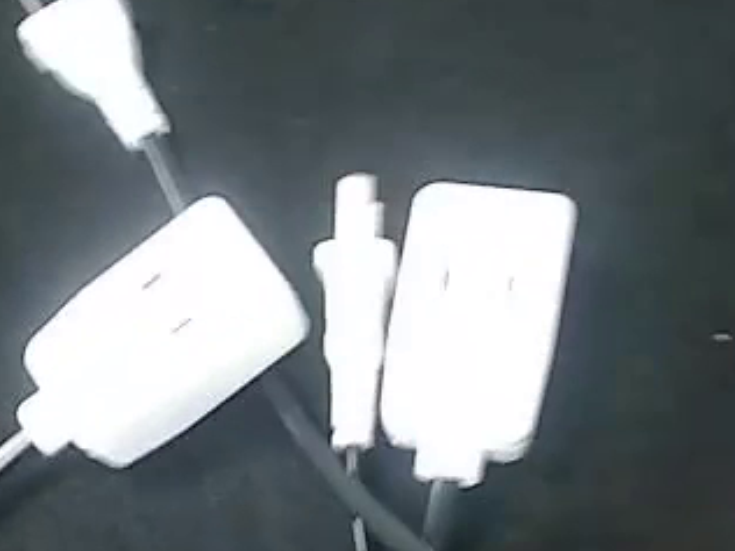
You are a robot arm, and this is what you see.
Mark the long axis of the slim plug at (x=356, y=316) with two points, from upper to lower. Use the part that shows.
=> (x=358, y=175) and (x=353, y=450)
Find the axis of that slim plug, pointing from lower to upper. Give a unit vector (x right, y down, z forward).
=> [0.02, -0.99, 0.13]
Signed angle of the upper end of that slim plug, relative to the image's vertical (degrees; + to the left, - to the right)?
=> -1
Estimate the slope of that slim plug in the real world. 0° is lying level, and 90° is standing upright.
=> 17°
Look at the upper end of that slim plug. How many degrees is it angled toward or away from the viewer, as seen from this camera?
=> 5° away from the viewer
